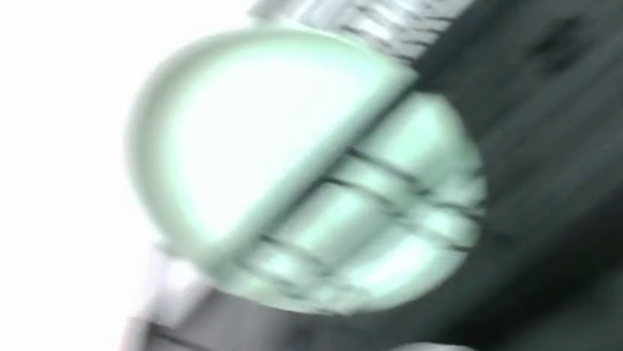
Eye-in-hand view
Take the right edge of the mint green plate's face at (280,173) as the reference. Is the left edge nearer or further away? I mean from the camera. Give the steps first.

Normal (right, down, forward): x=-0.13, y=0.54, z=-0.83
Result: Further away

